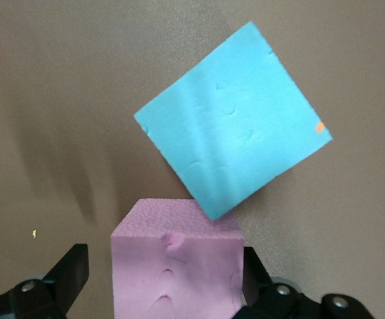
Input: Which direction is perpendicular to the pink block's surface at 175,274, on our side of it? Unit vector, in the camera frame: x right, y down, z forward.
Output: x=0.00, y=0.09, z=-1.00
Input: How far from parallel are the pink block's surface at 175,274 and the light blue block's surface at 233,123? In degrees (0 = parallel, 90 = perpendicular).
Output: 2°.
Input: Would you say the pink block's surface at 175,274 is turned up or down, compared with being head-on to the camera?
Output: Down.
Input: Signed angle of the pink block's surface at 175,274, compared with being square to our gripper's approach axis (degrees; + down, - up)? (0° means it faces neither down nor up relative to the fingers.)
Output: 1
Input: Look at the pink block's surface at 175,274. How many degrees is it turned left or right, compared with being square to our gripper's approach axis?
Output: 3° left.
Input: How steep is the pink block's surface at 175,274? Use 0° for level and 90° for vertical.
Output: 3°.
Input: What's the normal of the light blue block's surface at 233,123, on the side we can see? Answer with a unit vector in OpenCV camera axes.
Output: x=-0.02, y=0.11, z=-0.99
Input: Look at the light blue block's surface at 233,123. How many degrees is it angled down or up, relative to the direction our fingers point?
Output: 2° down.
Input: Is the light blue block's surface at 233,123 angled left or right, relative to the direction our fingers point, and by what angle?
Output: 4° left.
